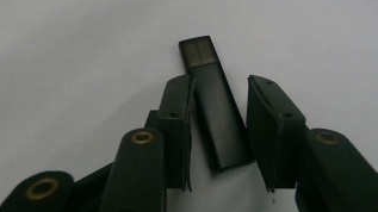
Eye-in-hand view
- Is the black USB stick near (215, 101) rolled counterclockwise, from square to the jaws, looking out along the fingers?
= Yep
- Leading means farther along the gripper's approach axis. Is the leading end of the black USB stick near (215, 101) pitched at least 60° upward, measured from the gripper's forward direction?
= Nope
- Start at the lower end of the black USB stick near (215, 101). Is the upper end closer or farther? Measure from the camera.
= Farther
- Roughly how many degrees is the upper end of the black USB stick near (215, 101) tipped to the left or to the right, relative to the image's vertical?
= 16° left
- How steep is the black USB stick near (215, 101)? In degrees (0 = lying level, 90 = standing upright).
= 2°
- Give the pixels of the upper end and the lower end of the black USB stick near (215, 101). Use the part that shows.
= (196, 36) and (235, 168)
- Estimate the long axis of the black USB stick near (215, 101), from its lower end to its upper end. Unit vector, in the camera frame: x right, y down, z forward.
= [-0.22, -0.91, 0.35]
